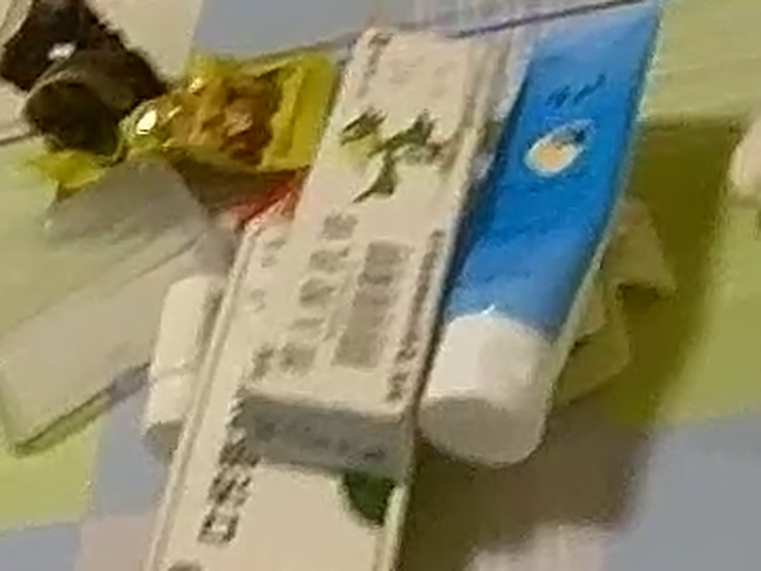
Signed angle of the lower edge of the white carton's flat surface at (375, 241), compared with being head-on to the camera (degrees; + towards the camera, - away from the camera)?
42
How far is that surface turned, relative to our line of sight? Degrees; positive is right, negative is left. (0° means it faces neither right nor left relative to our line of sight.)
-3
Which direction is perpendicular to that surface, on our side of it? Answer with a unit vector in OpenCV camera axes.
x=-0.04, y=-0.64, z=-0.76
